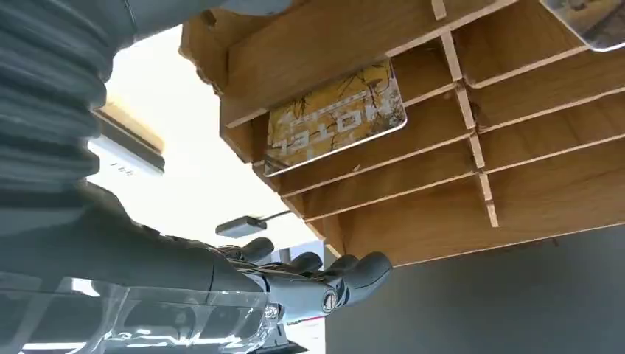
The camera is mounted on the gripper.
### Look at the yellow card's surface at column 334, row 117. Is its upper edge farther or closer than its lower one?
Farther.

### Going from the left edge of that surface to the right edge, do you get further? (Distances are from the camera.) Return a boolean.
False

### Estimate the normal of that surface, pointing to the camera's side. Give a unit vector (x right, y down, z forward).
(-0.48, -0.55, -0.68)

